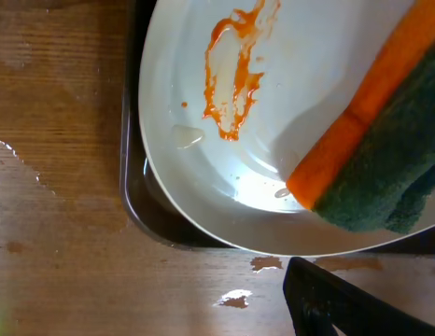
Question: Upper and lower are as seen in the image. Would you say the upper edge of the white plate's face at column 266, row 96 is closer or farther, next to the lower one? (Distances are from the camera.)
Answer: closer

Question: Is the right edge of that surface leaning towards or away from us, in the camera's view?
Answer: away

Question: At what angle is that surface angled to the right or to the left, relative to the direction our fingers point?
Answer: right by 2°

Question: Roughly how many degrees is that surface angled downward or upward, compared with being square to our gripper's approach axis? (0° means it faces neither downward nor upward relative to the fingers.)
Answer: down by 5°

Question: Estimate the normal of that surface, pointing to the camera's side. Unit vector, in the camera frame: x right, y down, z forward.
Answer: (0.24, 0.51, -0.83)

